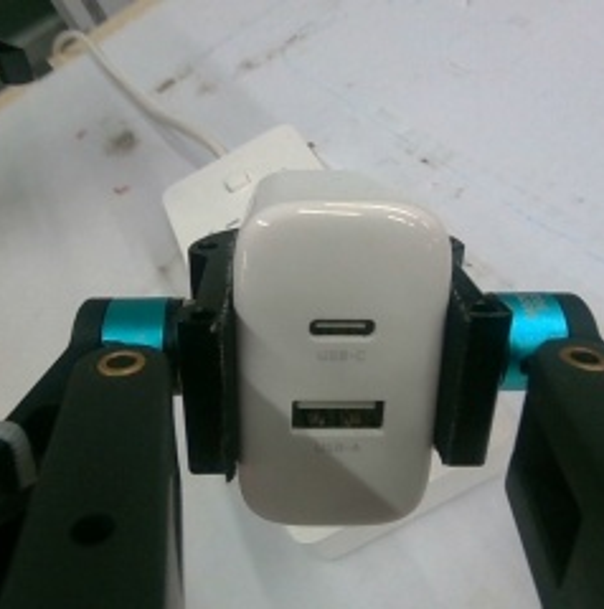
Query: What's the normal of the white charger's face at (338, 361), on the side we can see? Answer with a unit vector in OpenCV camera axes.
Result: x=0.02, y=0.29, z=-0.96
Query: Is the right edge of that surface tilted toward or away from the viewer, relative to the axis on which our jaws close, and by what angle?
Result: toward by 2°
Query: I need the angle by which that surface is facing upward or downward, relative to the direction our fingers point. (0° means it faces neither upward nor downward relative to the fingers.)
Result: up by 1°
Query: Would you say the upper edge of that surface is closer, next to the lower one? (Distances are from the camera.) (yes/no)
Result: yes
